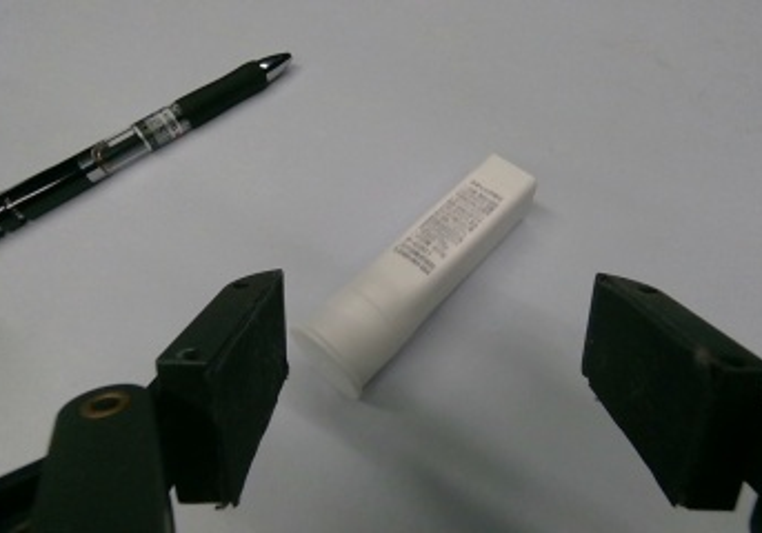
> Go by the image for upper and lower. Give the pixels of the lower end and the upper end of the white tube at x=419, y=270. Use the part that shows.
x=319, y=370 and x=521, y=168
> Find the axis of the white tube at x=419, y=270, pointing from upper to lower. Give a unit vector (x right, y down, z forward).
(-0.67, 0.63, -0.39)
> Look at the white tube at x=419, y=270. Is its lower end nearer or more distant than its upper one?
Nearer.
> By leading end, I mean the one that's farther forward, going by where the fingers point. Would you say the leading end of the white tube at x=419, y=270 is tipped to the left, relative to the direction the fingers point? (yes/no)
No.
